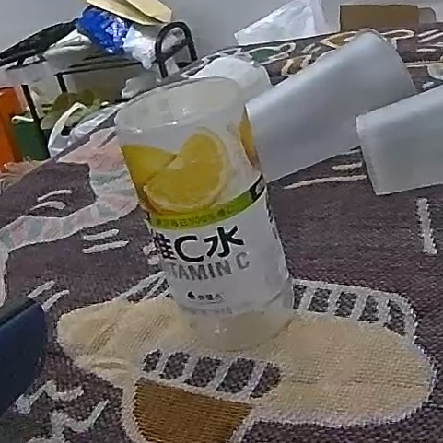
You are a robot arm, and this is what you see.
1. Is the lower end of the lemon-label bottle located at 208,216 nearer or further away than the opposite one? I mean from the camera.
further away
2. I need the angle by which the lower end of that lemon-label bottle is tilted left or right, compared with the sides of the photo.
19 degrees right
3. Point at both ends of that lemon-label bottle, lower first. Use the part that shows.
253,345 and 165,86
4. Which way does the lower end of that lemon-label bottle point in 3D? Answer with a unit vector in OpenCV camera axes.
(0.28, 0.86, 0.44)
